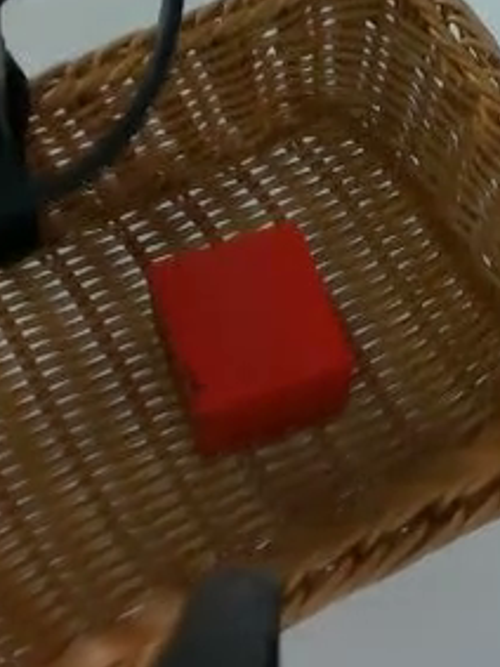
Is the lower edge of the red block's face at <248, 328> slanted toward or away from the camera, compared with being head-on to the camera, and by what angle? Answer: 28° toward
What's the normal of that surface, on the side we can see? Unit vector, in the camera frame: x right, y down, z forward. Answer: x=0.05, y=-0.46, z=-0.89
